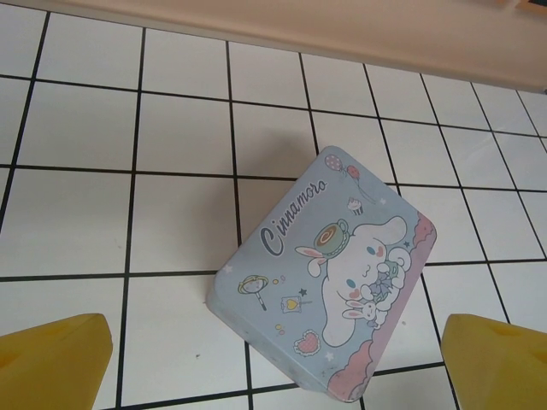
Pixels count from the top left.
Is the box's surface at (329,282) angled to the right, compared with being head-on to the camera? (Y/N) Y
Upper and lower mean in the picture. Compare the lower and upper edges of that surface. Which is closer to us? lower
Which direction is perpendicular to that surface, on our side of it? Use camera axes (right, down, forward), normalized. x=0.28, y=-0.40, z=-0.87
